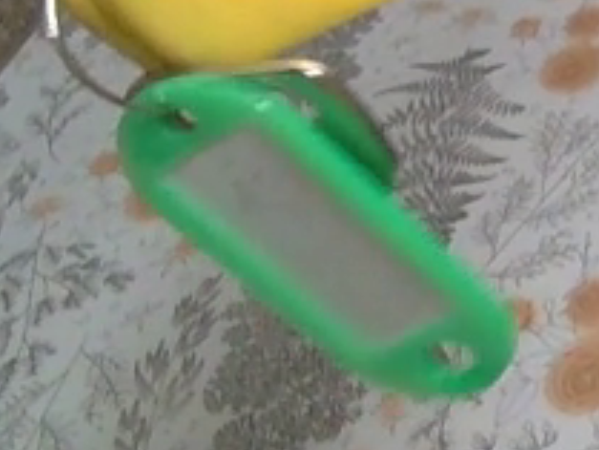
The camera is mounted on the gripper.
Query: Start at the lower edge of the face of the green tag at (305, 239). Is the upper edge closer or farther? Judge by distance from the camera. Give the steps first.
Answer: Normal (right, down, forward): x=-0.41, y=0.56, z=-0.72
Result: Closer
